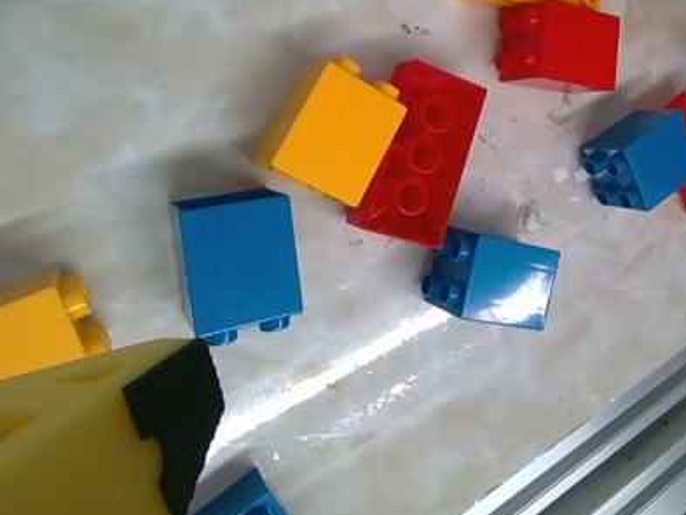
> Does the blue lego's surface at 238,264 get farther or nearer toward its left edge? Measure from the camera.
nearer
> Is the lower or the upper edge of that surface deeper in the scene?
the lower edge
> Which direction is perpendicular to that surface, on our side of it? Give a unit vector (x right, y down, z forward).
x=0.30, y=0.17, z=-0.94
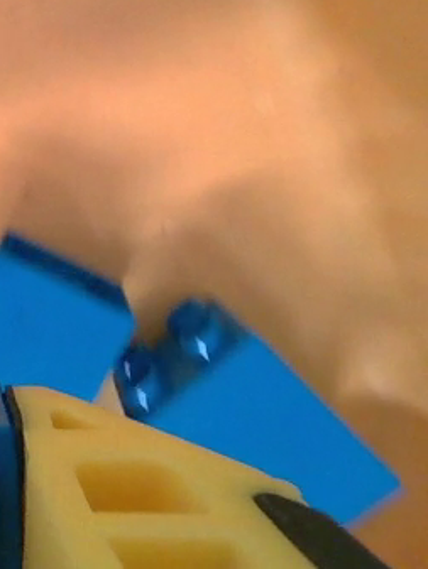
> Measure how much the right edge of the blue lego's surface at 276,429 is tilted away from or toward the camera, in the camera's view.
16° away from the camera
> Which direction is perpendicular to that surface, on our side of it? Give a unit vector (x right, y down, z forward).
x=0.21, y=0.19, z=-0.96
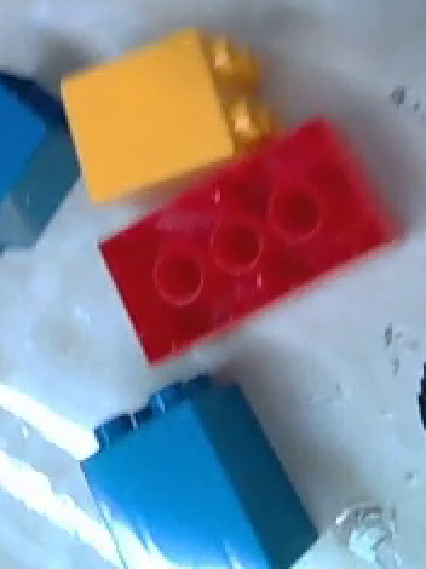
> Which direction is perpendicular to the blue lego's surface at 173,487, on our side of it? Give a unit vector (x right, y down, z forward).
x=-0.35, y=0.06, z=-0.94
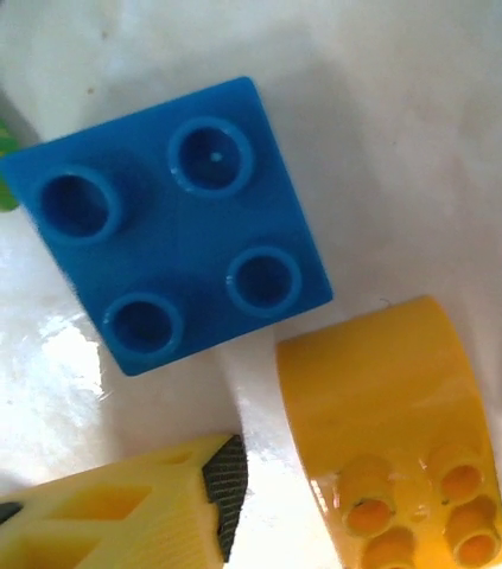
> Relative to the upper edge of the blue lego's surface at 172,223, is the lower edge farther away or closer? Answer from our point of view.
farther away
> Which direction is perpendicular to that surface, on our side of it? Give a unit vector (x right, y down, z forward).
x=0.02, y=0.31, z=-0.95
